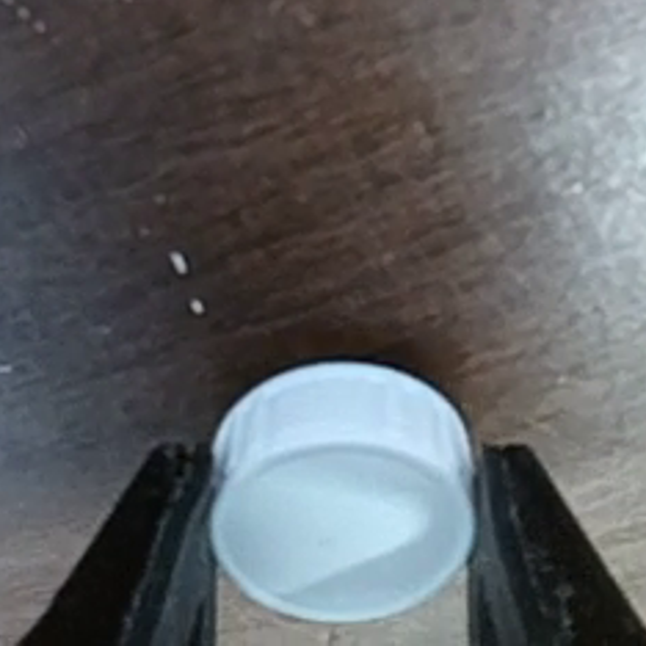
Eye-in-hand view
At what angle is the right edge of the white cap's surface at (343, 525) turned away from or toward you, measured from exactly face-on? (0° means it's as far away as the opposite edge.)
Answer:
0 deg
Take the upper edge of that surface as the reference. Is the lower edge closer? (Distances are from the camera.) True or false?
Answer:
false
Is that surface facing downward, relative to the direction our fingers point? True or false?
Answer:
false
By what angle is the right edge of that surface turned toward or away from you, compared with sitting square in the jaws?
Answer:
0 deg
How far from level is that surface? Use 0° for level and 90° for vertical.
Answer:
13 deg
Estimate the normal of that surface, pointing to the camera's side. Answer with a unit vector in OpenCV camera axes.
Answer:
x=-0.02, y=0.32, z=-0.95
